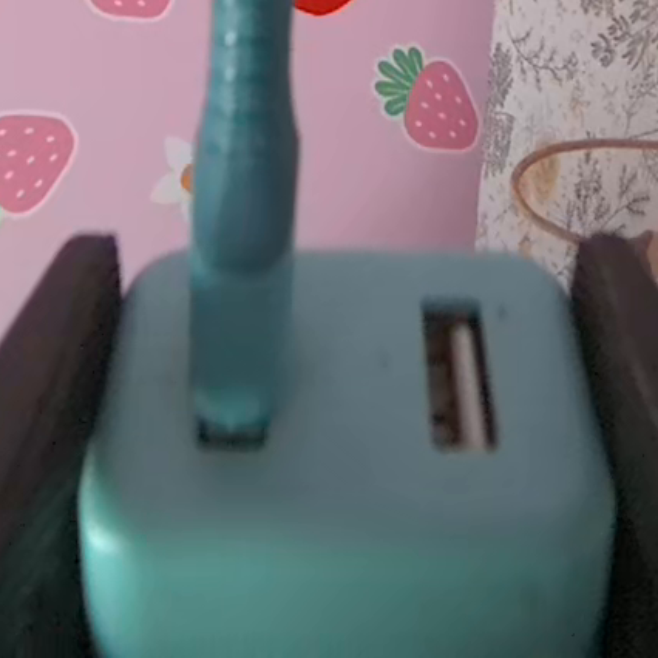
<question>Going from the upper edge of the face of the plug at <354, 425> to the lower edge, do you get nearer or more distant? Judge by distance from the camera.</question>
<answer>nearer</answer>
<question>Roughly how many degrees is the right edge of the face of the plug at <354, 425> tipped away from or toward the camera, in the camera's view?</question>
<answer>1° away from the camera</answer>
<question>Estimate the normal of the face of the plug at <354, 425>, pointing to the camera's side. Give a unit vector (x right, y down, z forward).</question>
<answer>x=0.01, y=-0.61, z=-0.79</answer>
